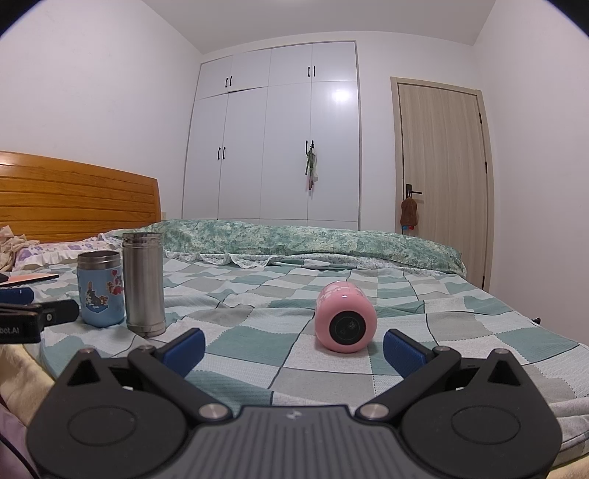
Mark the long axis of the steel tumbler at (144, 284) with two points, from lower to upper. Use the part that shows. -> (149, 337) and (143, 232)
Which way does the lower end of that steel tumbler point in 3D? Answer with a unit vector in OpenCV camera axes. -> [-0.02, 1.00, 0.00]
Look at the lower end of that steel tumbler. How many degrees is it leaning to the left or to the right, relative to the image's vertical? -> Right by 4 deg.
